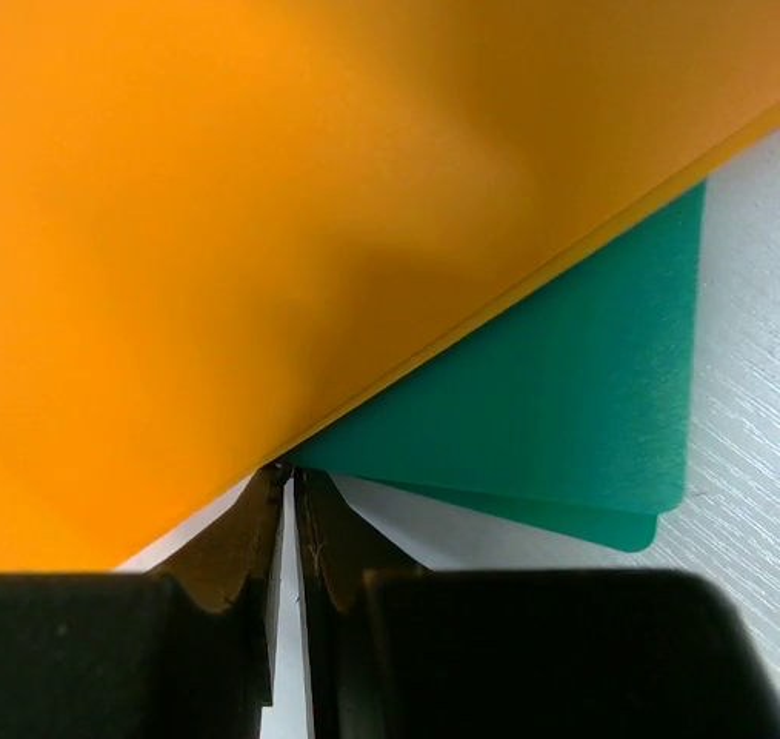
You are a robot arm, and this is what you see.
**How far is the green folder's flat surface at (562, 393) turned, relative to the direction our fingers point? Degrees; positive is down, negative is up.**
-28

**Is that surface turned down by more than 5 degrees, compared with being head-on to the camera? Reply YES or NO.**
YES

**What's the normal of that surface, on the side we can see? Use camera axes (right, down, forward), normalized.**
x=-0.28, y=0.30, z=-0.91

